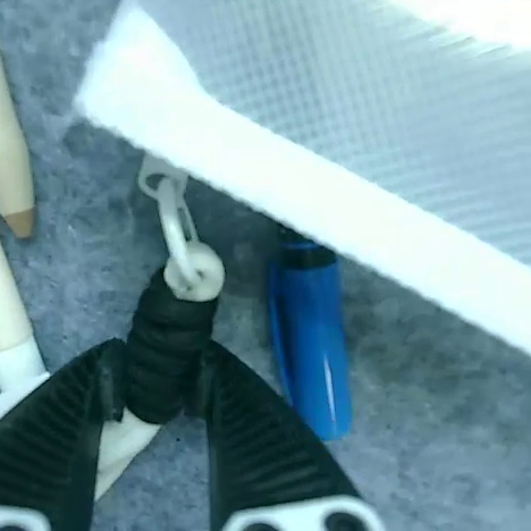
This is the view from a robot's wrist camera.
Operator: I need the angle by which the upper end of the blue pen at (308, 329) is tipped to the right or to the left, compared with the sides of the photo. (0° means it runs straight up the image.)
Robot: 9 degrees left
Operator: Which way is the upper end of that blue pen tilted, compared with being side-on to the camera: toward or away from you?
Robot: toward
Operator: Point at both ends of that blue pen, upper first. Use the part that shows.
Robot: (292, 226) and (326, 440)
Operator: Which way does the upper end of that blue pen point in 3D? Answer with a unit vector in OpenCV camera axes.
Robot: x=-0.16, y=-0.96, z=-0.25
